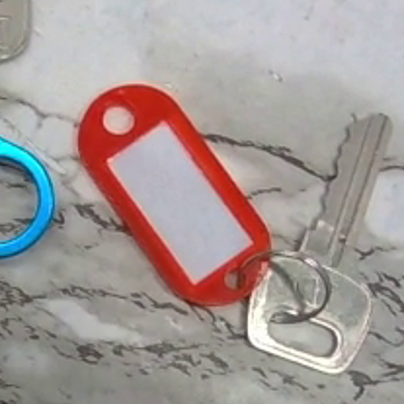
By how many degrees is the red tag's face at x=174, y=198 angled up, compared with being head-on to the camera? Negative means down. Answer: 12
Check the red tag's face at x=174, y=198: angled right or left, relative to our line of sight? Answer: right
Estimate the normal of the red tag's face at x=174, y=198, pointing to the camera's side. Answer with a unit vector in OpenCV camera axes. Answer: [0.19, -0.20, -0.96]
